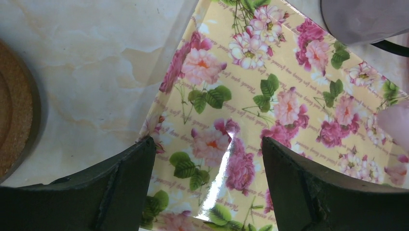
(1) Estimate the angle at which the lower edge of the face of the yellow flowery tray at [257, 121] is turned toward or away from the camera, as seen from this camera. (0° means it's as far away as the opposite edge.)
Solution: 1° toward.
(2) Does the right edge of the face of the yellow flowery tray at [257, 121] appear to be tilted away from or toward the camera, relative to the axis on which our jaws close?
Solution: Away.
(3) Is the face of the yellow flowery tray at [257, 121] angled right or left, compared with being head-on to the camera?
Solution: Right.
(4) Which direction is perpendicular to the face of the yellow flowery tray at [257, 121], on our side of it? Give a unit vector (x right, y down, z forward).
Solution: x=0.32, y=-0.03, z=-0.95
